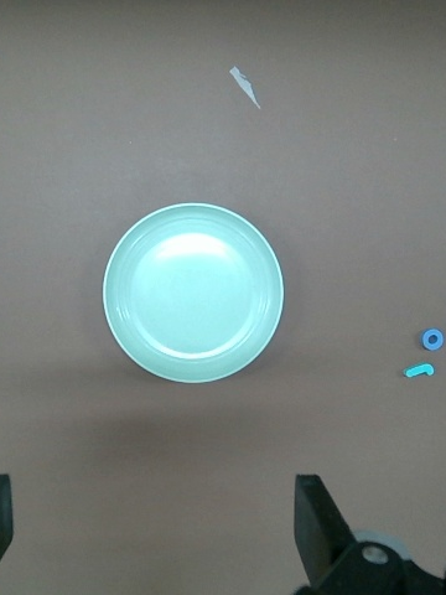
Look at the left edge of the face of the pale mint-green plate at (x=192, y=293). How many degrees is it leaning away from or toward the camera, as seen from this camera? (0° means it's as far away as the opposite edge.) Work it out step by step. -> Normal (right, down, forward): [0.11, 0.06, -0.99]
Result: 3° toward.
